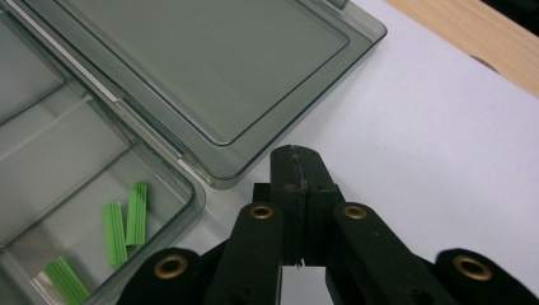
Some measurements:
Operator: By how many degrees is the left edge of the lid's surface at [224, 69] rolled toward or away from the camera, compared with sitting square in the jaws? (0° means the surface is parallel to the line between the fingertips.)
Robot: Toward by 6 degrees
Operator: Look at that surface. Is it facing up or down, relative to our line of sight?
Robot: Up
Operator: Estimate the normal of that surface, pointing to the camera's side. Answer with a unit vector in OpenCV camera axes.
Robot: (0.12, -0.37, -0.92)
